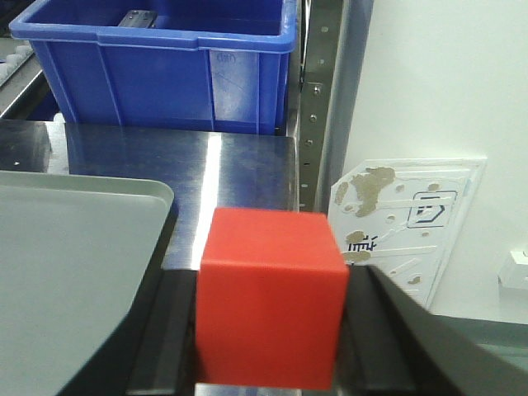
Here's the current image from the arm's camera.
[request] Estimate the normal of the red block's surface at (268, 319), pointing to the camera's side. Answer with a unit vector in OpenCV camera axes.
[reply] (0.05, 0.35, -0.94)
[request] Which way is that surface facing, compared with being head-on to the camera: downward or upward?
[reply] Down
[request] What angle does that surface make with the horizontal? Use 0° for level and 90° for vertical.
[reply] 71 degrees
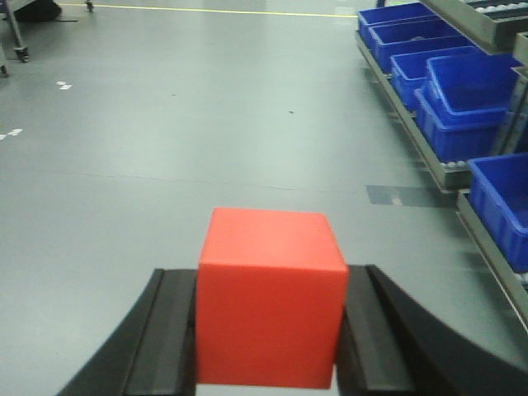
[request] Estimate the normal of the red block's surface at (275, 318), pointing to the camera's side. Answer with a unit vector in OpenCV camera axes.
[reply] (0.06, 0.44, -0.89)
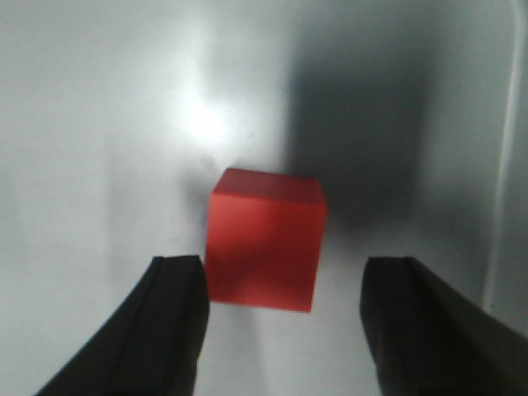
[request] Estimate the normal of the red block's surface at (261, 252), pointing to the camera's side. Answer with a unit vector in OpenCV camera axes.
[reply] (-0.06, 0.26, -0.96)
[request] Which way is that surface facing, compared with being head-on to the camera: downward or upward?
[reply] Down
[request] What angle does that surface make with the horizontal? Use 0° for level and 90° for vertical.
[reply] 2 degrees
